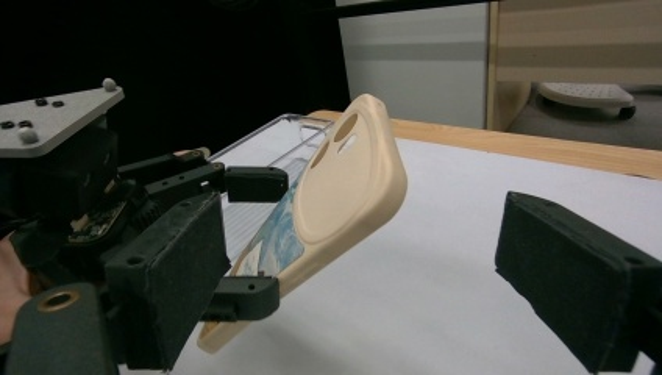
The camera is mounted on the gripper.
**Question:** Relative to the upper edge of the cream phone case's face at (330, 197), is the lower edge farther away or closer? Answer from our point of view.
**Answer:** closer

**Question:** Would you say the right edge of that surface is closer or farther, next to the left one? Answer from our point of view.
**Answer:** closer

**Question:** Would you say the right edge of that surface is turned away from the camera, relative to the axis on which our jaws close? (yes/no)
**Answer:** no

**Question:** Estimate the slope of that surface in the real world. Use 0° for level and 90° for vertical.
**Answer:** 39 deg

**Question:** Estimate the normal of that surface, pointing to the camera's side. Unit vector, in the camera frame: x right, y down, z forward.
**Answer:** [-0.77, -0.45, -0.46]

